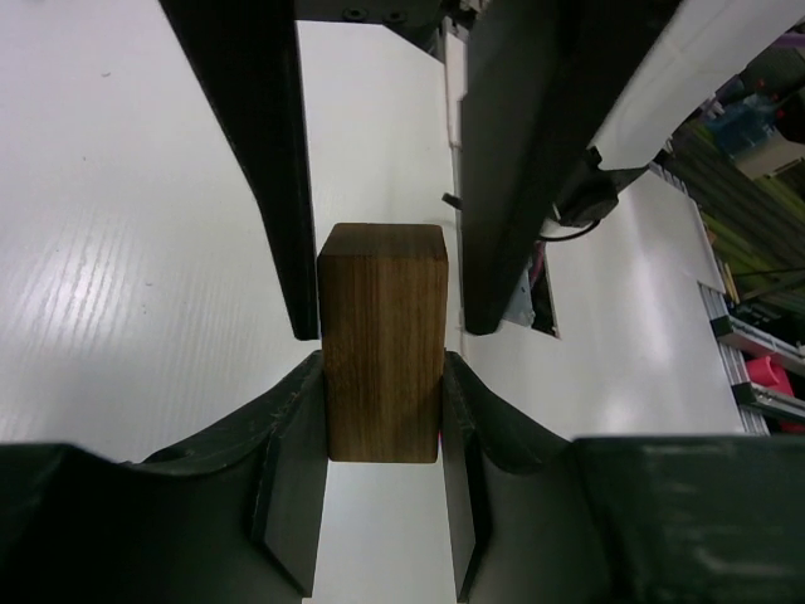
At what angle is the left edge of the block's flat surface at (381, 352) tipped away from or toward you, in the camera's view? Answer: Away by 2°
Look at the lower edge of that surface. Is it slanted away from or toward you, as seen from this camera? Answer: Away
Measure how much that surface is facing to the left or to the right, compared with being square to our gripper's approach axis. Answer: Right by 1°
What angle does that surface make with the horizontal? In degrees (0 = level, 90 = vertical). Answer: 59°
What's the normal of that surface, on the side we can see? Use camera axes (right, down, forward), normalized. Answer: [0.01, 0.40, -0.92]
